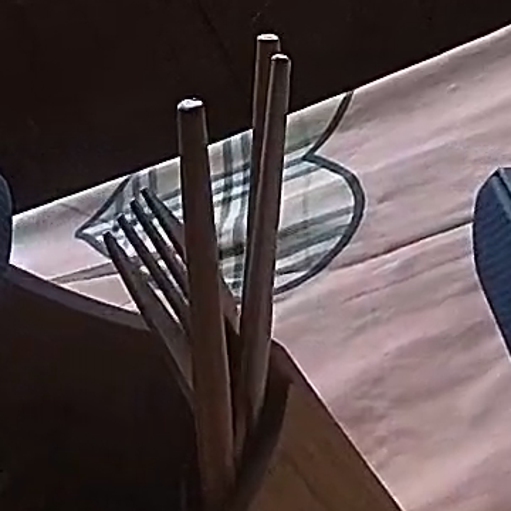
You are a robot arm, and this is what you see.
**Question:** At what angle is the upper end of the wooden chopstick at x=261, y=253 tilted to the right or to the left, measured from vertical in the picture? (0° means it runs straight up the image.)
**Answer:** 4° right

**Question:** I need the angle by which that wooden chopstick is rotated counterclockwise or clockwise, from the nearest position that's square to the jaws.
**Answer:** 3° CW

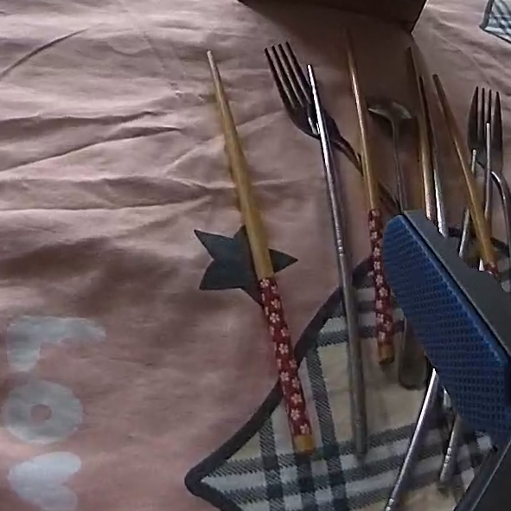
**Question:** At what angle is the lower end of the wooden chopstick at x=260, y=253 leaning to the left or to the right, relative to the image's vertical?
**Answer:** 14° right

